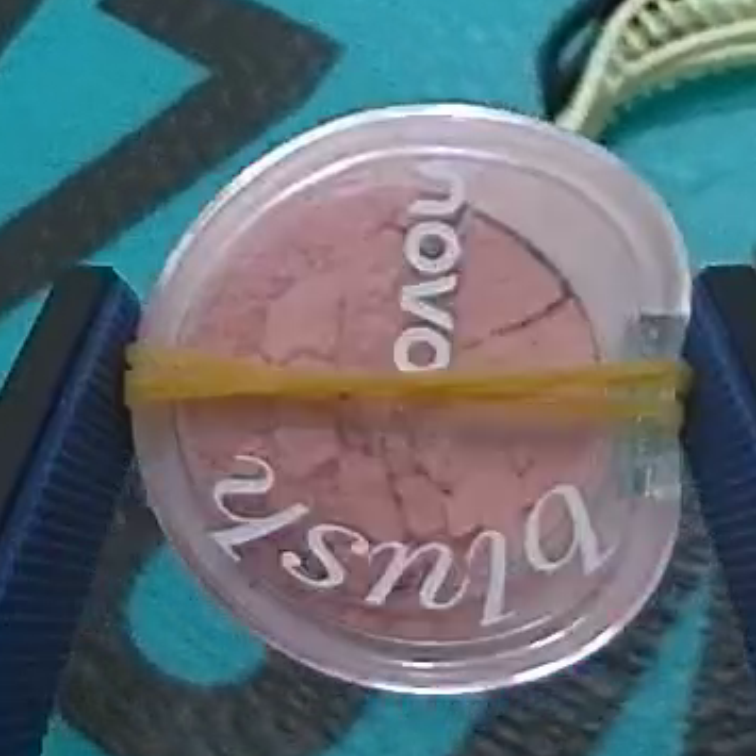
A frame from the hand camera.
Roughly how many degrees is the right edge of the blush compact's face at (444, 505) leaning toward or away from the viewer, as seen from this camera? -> 0 deg
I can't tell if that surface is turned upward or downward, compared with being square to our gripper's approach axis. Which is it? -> upward
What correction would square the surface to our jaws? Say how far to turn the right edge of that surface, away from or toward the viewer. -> turn it away from the viewer by 2 deg
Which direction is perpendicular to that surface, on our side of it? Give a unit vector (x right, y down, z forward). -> x=-0.05, y=-0.19, z=-0.98
